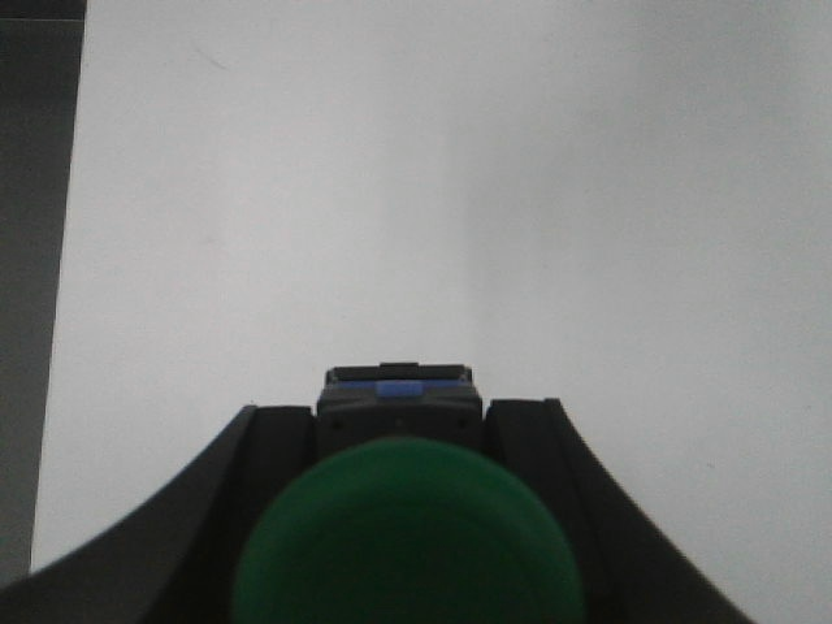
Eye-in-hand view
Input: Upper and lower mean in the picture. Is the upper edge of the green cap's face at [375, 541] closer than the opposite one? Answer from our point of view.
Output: no
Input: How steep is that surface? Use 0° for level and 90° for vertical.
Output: 26°
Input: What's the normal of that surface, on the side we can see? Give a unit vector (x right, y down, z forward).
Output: [0.01, -0.50, -0.86]
